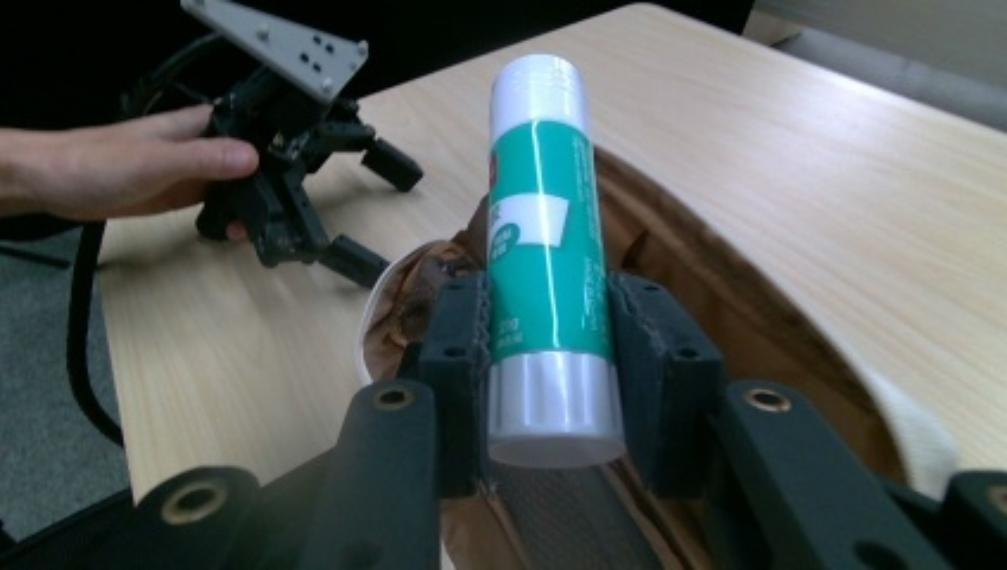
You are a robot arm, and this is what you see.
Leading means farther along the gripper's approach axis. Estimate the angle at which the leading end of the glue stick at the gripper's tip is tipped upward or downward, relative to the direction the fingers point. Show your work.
Ends: upper (539, 54); lower (555, 467)
Axis, lower to upper (right, down, forward): [0.01, -0.85, 0.53]
Fingers: [-0.01, -0.31, 0.95]
Result: 40° up
